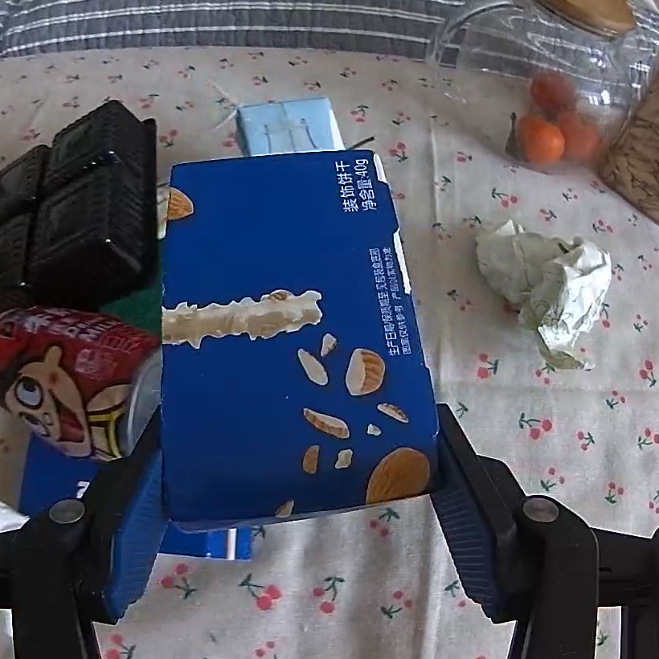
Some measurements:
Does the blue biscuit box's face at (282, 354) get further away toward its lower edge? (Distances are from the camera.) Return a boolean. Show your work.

Normal (right, down, forward): x=0.07, y=-0.33, z=-0.94
Result: false

